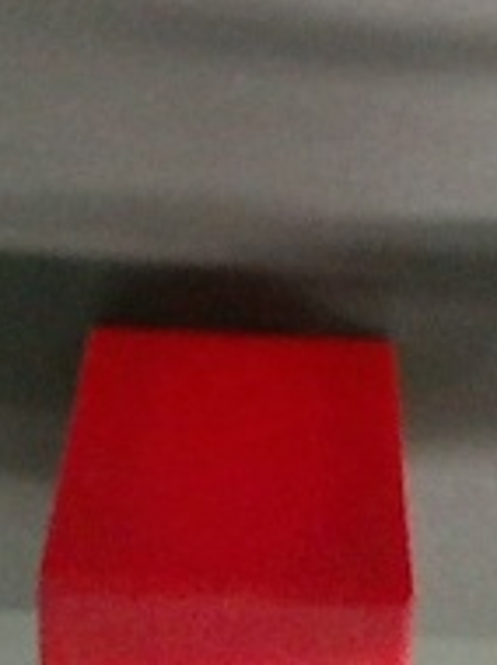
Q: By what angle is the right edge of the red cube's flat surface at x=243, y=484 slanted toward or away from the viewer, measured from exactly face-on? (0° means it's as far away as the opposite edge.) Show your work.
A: Normal (right, down, forward): [0.05, -0.77, -0.64]
Result: away by 4 degrees
